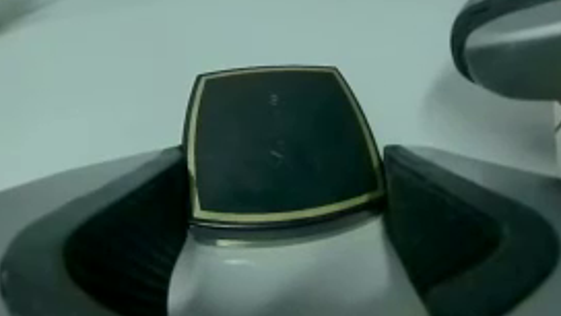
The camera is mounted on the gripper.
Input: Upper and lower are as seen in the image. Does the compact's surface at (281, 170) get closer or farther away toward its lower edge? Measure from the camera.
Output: closer
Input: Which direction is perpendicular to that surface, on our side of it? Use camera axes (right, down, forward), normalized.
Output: x=0.02, y=-0.47, z=-0.88
